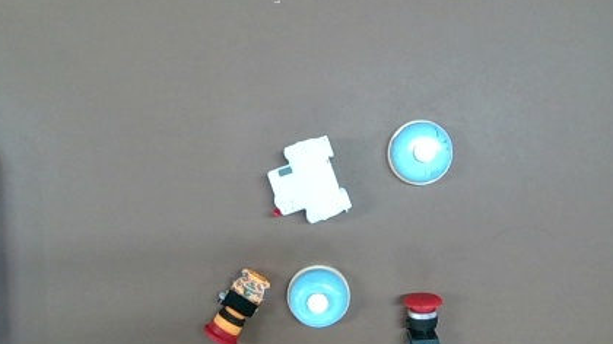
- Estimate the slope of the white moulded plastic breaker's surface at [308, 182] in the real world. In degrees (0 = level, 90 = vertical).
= 0 deg
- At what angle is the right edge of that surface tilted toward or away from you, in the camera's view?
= 2 deg toward me
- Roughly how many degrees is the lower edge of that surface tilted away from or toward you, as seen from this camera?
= 1 deg away from me
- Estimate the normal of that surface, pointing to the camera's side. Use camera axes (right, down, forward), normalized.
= x=-0.05, y=0.00, z=-1.00
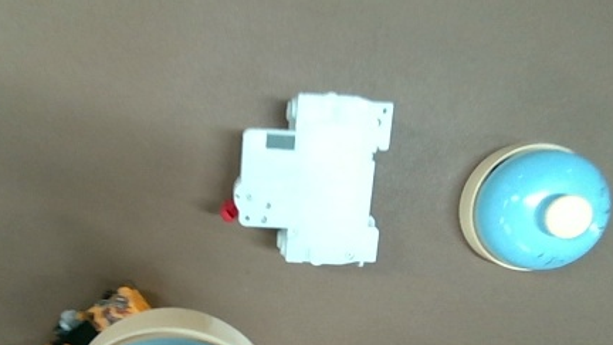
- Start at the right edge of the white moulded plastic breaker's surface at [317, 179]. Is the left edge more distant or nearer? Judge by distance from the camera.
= nearer
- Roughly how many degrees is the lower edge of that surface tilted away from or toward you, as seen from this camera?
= 4 deg away from me
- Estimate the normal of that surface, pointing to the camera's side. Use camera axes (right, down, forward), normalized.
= x=0.14, y=0.06, z=-0.99
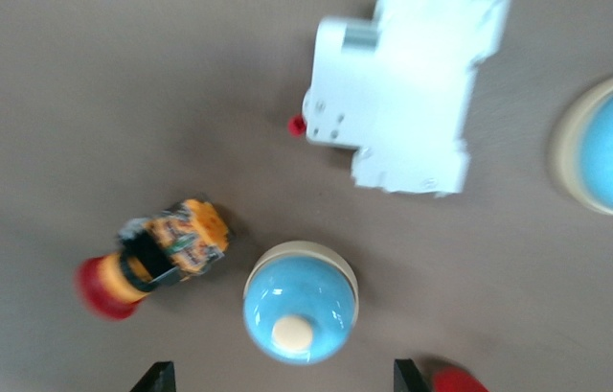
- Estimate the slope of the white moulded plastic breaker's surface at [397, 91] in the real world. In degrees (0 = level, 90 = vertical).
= 0 deg
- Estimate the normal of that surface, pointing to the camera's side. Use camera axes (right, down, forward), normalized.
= x=-0.11, y=0.24, z=-0.96
